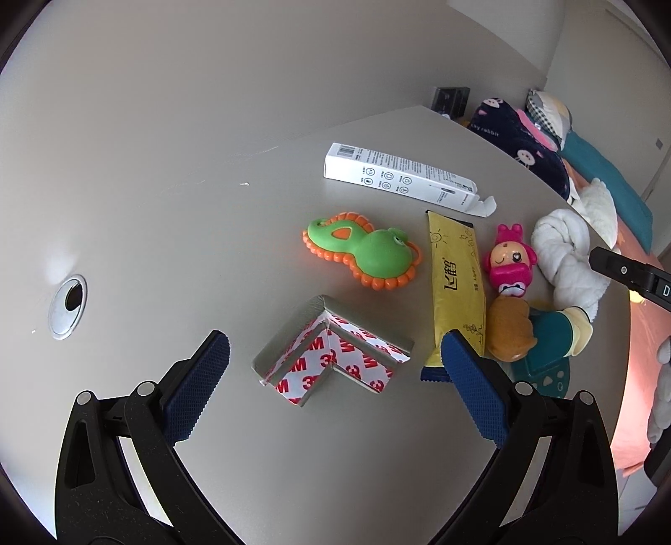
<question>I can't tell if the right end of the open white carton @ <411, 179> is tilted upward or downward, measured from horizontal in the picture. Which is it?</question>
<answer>Downward</answer>
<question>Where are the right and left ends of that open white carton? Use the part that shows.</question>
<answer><495, 209> and <325, 157></answer>
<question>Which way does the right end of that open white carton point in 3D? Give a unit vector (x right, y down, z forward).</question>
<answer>[0.96, 0.26, -0.05]</answer>
